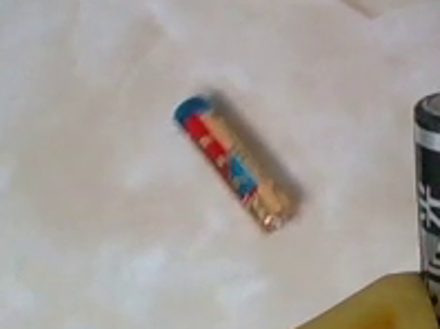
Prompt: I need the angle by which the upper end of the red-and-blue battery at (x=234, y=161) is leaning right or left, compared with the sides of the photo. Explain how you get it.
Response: Ends: upper (x=184, y=100); lower (x=285, y=222)
Result: Left by 40°.

